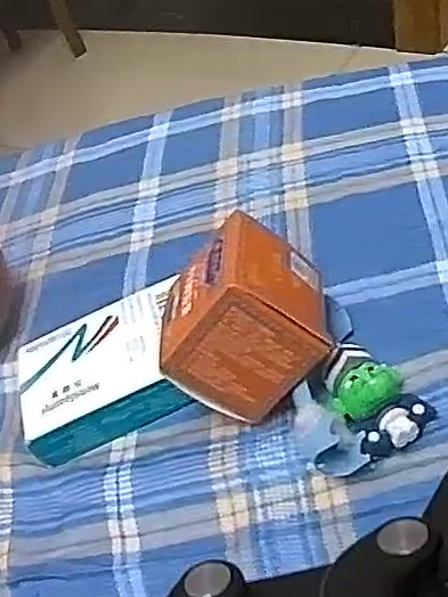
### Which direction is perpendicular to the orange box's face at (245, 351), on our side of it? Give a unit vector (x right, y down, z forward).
(-0.05, 0.59, -0.81)

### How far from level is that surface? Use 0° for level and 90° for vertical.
79 deg

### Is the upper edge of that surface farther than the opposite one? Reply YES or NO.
NO

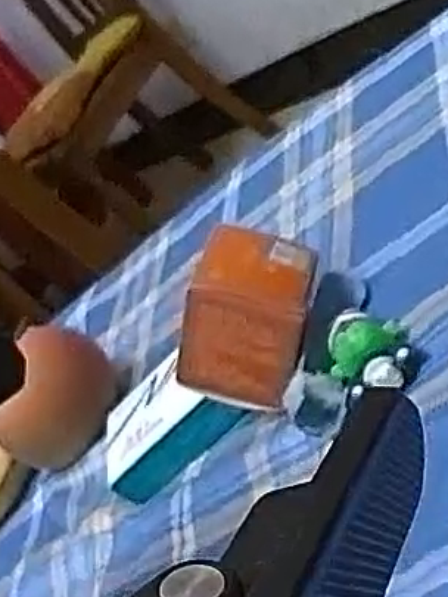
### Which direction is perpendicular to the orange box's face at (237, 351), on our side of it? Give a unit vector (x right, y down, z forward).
(-0.24, 0.54, -0.80)

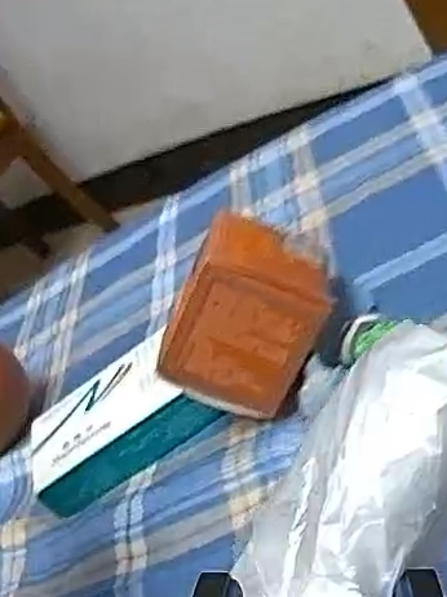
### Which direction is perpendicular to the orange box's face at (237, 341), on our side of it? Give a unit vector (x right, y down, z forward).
(-0.10, 0.43, -0.90)

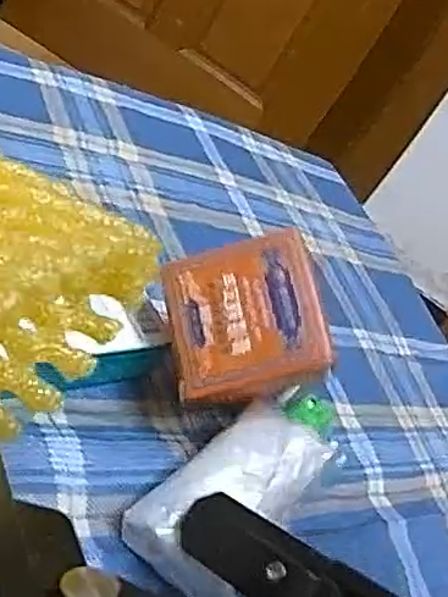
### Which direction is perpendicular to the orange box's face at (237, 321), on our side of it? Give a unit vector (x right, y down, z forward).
(-0.08, -0.42, -0.90)

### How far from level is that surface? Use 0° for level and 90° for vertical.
47 deg

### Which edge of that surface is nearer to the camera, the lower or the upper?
The lower edge

